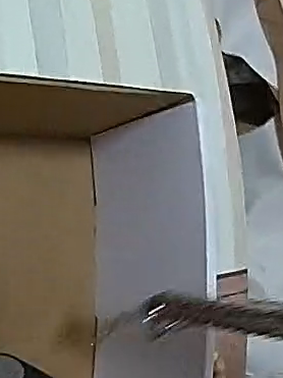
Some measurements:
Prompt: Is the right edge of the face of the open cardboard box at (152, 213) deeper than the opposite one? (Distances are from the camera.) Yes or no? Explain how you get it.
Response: Normal (right, down, forward): [-0.73, 0.03, -0.68]
Result: No.

